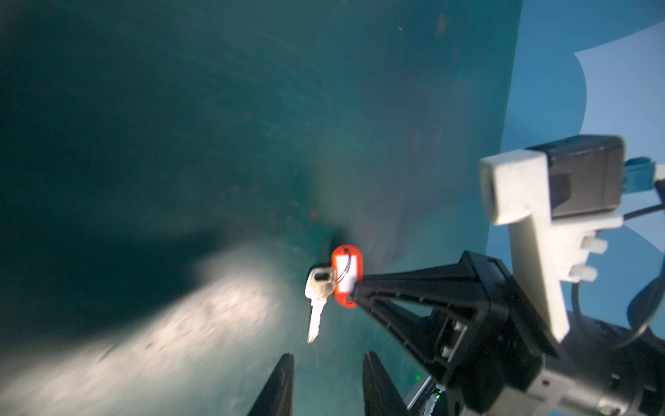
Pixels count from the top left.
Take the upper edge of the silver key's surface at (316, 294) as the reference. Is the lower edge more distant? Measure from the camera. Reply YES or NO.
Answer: YES
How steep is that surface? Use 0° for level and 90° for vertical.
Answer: 10°
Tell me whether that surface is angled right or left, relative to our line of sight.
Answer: right
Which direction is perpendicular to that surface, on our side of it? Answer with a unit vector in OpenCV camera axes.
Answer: (0.56, 0.18, -0.81)
